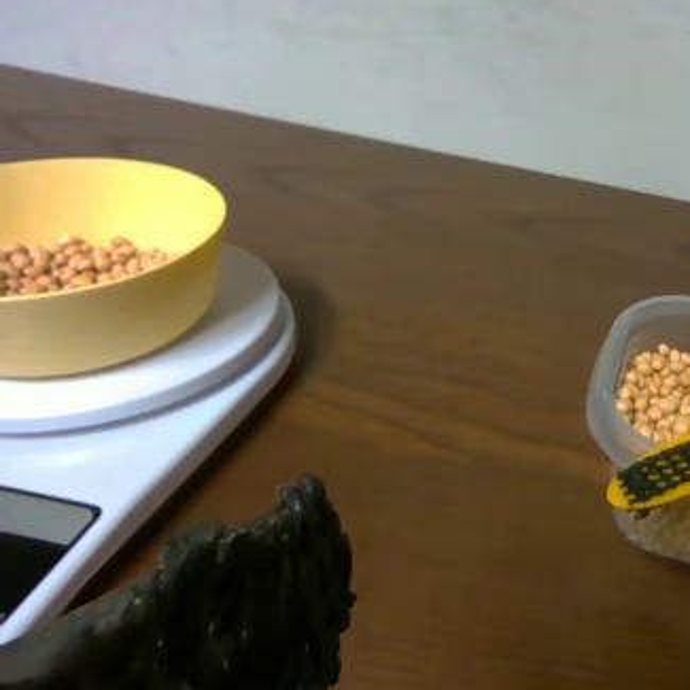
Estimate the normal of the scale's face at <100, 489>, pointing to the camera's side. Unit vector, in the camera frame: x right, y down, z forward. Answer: x=-0.08, y=-0.76, z=-0.65
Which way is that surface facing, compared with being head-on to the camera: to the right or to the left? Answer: to the left
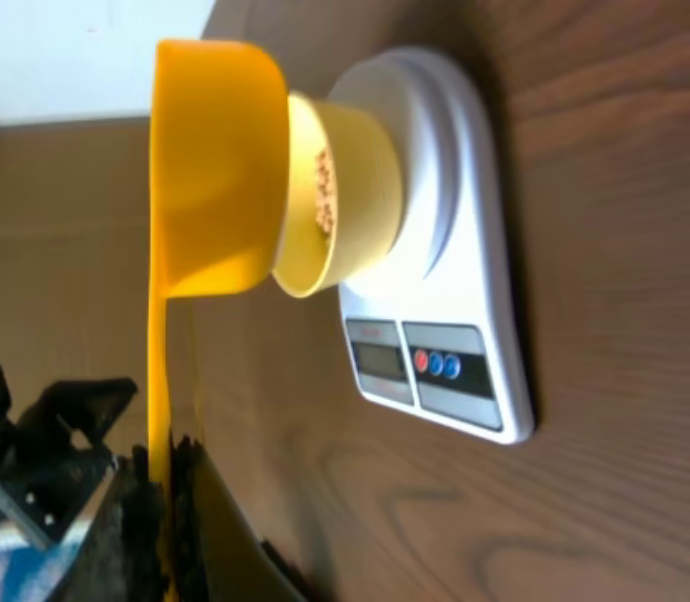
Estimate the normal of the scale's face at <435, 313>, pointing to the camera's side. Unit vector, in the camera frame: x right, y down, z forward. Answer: x=-0.87, y=0.24, z=-0.44
